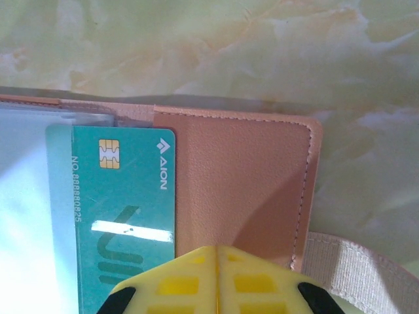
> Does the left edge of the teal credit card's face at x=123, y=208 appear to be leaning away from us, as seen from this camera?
Yes
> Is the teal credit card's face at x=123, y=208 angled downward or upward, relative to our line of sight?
Downward
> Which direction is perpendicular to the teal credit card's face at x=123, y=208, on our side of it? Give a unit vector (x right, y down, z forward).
[-0.16, 0.16, -0.97]
